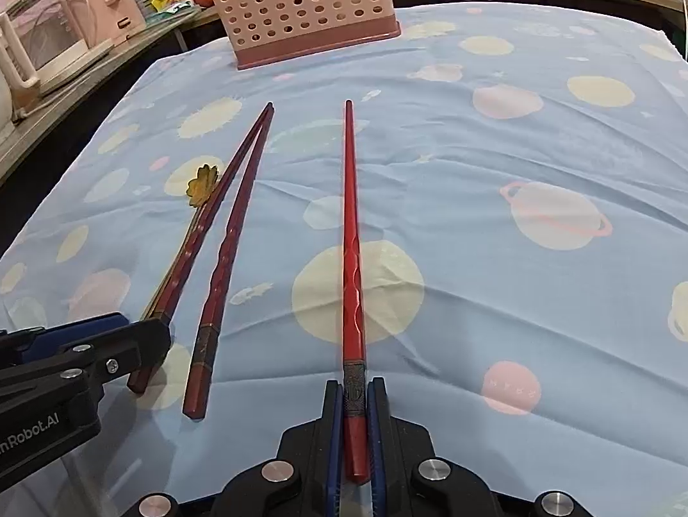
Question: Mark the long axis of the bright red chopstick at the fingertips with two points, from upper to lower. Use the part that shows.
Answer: (348, 100) and (357, 484)

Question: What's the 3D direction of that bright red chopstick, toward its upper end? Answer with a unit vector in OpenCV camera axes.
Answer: x=0.00, y=-0.72, z=0.70

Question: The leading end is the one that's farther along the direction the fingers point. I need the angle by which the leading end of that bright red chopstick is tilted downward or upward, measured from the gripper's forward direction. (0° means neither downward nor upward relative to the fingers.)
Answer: 36° up

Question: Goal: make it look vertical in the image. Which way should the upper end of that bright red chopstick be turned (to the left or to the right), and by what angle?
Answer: Turn it 1° right

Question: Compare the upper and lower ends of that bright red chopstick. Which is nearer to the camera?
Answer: Lower

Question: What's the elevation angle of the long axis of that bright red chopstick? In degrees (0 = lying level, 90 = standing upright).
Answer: 2°

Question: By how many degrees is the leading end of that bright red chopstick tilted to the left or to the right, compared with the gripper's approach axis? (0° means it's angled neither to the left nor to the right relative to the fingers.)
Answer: 2° left

